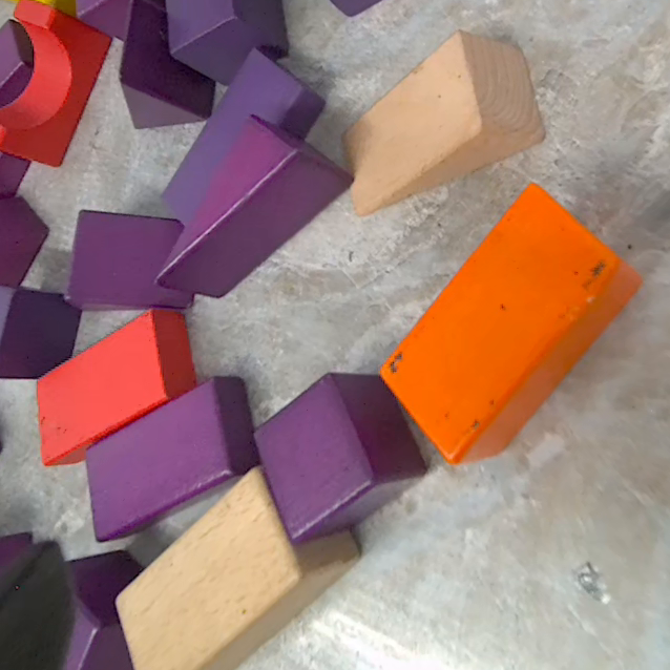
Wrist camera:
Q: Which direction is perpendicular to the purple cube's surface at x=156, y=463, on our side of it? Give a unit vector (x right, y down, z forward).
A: x=-0.54, y=-0.03, z=-0.84
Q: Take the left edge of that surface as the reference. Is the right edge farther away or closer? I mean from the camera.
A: closer
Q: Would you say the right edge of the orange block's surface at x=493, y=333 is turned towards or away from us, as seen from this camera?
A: towards
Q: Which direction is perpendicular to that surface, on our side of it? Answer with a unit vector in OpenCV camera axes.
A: x=-0.53, y=-0.03, z=-0.85
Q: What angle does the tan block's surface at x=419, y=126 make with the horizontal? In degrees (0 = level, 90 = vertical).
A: 19 deg
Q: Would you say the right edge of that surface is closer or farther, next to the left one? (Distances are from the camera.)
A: closer
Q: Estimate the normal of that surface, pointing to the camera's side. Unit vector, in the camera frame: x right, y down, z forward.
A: x=-0.79, y=0.06, z=-0.61
